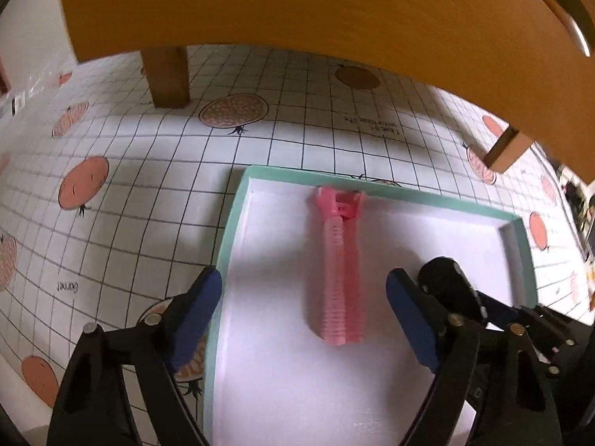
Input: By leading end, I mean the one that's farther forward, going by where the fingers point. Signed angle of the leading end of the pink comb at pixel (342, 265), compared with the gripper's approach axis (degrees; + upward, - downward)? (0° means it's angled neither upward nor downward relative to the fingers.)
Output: 46
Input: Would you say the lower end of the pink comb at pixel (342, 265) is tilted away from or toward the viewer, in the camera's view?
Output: toward
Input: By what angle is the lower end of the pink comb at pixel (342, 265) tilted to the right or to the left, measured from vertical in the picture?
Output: right by 1 degree
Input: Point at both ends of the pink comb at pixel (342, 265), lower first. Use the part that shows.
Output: (342, 345) and (339, 186)
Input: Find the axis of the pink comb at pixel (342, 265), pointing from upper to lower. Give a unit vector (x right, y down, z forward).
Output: x=-0.04, y=0.91, z=-0.42
